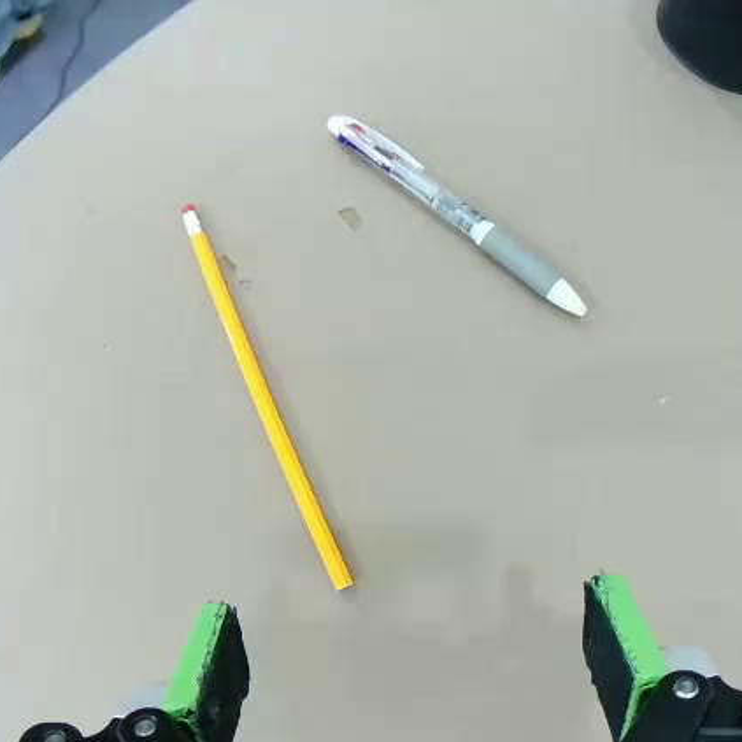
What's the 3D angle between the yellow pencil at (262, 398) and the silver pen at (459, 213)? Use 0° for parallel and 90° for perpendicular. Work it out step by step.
Ends: upper (186, 206); lower (345, 587)
Axis, lower to upper (right, down, forward): [-0.41, -0.87, 0.26]
Other ends: right (583, 315); left (330, 118)
Other axis, left to right: [0.70, 0.66, -0.29]
Result: 21°
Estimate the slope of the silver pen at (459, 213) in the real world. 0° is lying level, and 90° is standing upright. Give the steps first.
Ends: right (583, 315); left (330, 118)
Axis, left to right (right, down, forward): [0.70, 0.66, -0.29]
Up: [-0.18, -0.20, -0.96]
Result: 1°
